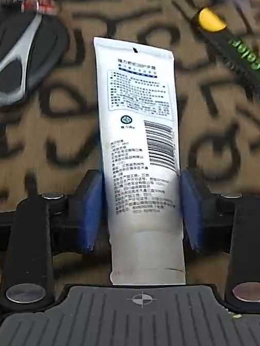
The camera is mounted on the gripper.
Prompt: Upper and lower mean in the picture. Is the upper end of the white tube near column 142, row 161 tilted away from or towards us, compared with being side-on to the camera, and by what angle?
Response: 16 degrees away

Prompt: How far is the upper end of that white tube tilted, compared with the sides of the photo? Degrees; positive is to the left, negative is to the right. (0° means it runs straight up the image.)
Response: 3

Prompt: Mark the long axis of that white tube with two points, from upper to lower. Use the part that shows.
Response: column 135, row 34 and column 149, row 287

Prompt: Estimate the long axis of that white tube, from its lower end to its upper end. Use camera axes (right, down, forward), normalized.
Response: x=-0.04, y=-0.98, z=0.22

